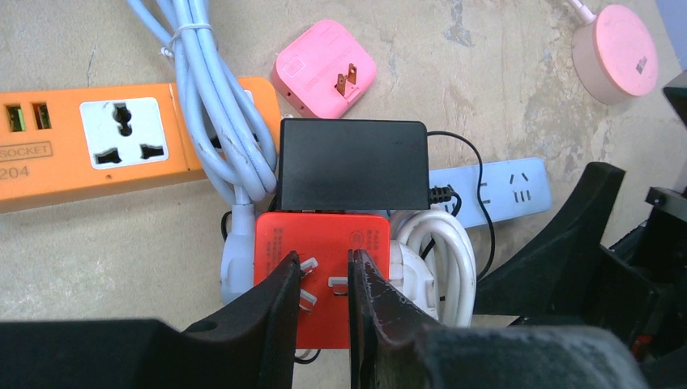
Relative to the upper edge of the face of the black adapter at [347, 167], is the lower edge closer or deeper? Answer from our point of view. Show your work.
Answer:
Normal (right, down, forward): [0.15, -0.22, -0.97]
Result: closer
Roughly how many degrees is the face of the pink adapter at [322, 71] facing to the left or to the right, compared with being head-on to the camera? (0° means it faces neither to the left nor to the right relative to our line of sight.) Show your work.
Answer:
Normal (right, down, forward): [0.36, -0.12, -0.93]
Result: right by 20 degrees
